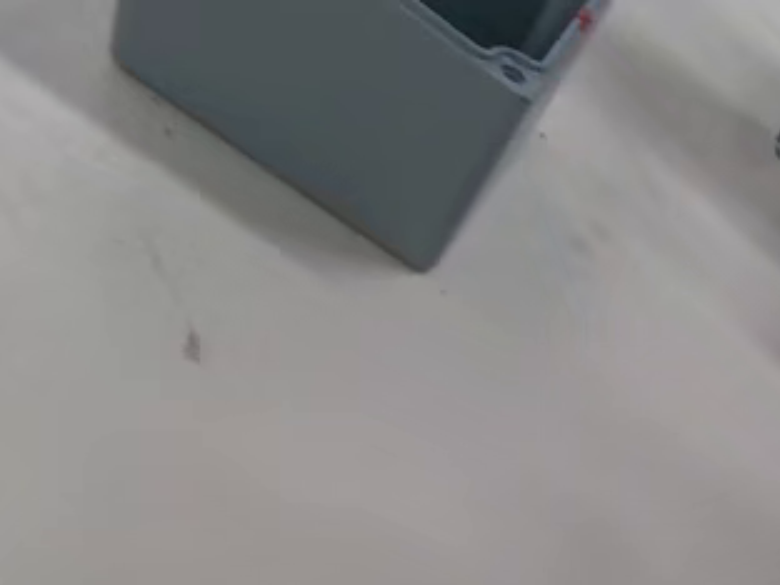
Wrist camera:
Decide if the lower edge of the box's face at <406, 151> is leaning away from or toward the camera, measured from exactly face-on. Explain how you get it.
Normal (right, down, forward): (-0.29, 0.49, -0.82)
Result: Away.

